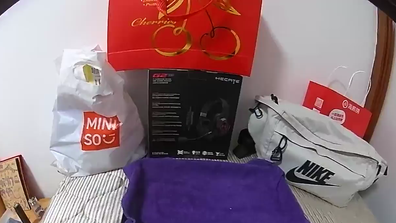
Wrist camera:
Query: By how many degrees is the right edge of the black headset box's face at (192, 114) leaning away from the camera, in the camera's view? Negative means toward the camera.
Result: 6
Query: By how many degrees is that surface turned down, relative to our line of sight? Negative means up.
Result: 17
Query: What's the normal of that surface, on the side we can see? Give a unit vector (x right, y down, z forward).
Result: [0.12, 0.28, -0.95]
